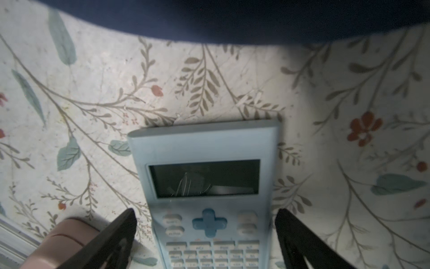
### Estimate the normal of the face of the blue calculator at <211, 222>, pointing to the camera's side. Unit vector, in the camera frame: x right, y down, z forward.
(0.01, 0.40, -0.92)

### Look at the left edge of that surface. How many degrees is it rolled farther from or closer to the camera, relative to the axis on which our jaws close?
2° farther

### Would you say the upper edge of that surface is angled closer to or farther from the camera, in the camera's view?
closer

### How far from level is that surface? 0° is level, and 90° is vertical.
1°

